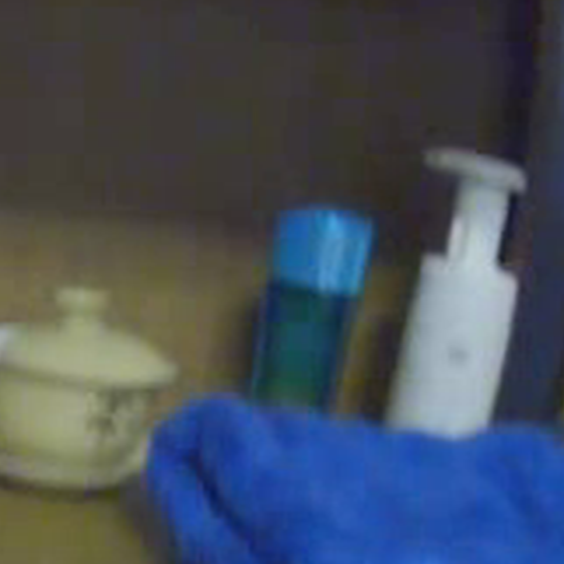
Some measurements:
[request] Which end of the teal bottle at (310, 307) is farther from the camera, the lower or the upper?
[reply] lower
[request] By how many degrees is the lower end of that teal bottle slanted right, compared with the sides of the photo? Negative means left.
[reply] -12
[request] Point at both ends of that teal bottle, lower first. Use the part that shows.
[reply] (288, 408) and (330, 206)
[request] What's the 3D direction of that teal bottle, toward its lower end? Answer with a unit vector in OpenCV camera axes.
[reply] [-0.19, 0.97, 0.17]
